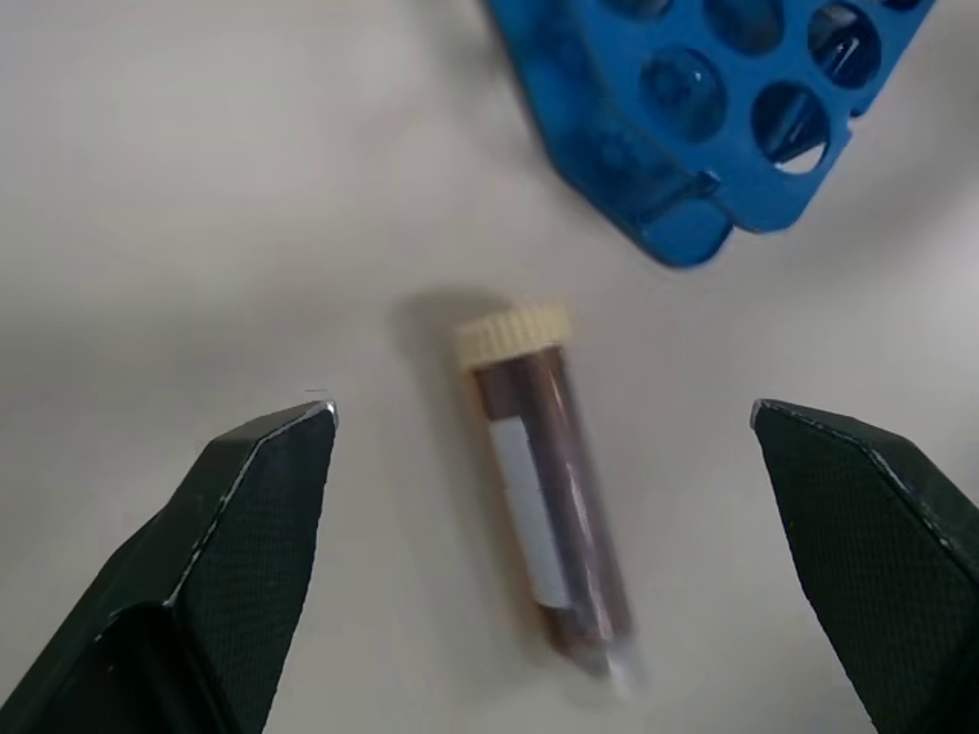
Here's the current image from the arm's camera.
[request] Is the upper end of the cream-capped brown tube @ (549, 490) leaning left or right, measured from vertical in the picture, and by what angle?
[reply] 16 deg left
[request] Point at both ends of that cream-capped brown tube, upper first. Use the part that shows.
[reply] (499, 313) and (606, 689)
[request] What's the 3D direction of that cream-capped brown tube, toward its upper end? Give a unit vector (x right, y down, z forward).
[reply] (-0.28, -0.96, -0.02)
